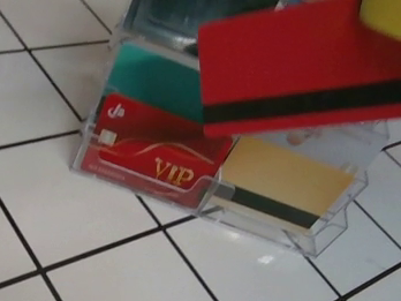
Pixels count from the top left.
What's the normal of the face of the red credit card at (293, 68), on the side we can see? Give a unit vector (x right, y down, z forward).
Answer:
(-0.14, 0.04, -0.99)
